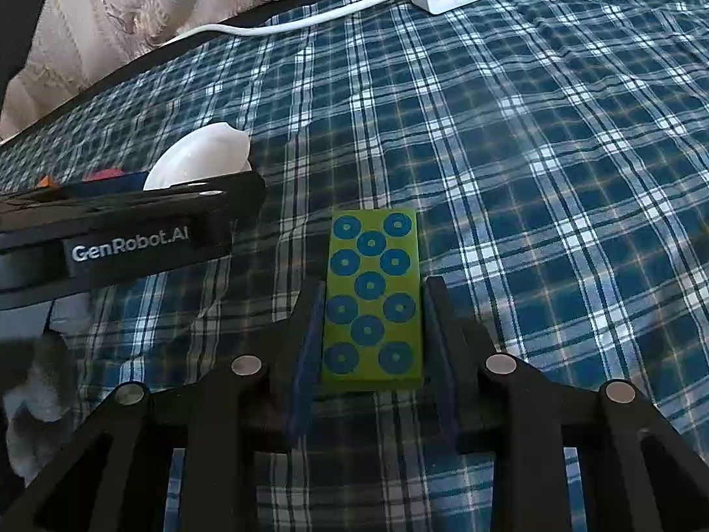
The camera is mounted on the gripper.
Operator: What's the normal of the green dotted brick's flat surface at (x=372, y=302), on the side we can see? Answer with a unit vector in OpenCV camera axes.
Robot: (-0.12, -0.43, -0.89)
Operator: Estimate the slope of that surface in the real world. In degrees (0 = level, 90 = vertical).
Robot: 10 deg
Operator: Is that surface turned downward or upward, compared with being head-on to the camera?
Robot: Up
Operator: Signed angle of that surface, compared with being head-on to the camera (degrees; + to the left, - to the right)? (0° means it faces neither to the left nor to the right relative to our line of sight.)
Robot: 5
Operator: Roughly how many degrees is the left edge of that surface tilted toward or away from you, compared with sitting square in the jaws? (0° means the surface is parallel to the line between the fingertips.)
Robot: 4 deg away
